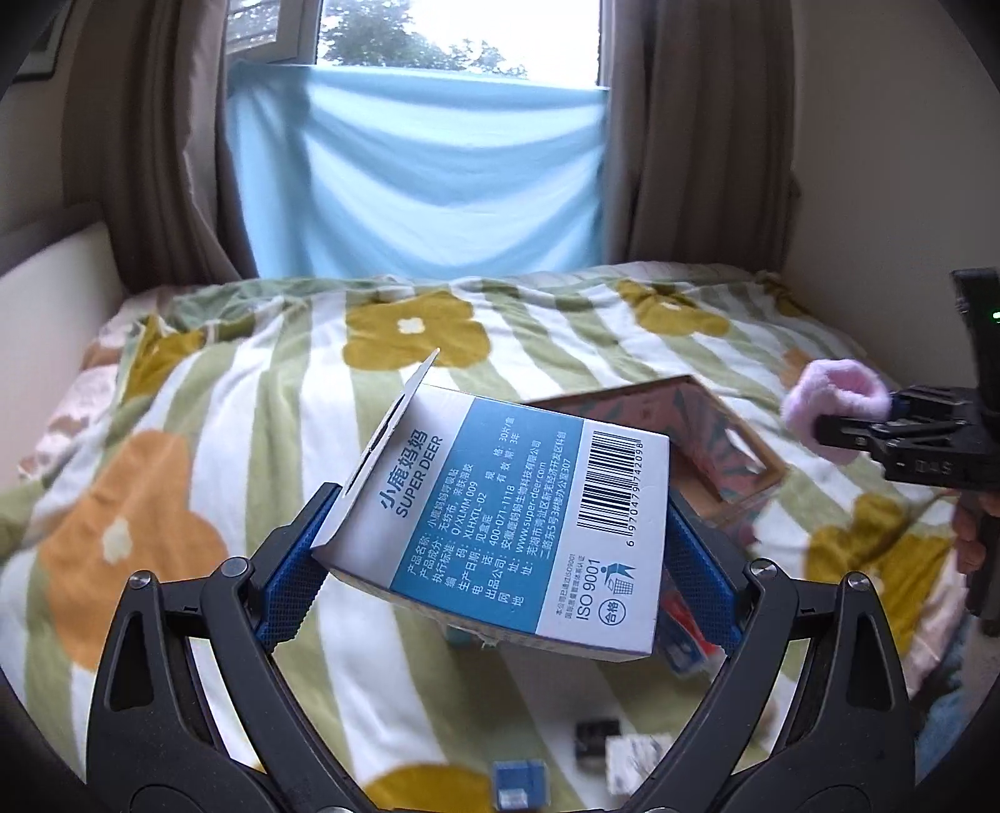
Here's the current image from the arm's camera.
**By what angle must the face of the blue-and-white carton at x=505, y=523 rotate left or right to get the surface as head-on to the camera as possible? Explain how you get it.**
Normal (right, down, forward): x=0.02, y=-0.63, z=-0.77
Result: Turn it left by 2 deg

